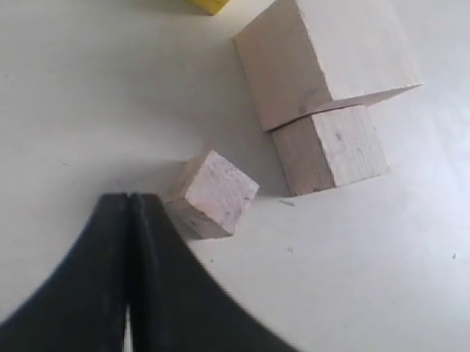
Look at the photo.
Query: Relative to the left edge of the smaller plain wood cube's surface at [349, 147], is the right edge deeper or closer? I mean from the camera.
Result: deeper
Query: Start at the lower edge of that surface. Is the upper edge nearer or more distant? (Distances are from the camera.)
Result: more distant
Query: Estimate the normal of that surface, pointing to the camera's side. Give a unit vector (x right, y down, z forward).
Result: x=0.48, y=-0.18, z=-0.86
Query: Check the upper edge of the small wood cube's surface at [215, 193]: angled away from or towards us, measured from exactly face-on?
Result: away
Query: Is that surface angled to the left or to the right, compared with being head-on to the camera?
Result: right
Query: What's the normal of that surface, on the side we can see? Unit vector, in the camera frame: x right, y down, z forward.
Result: x=0.48, y=-0.19, z=-0.86
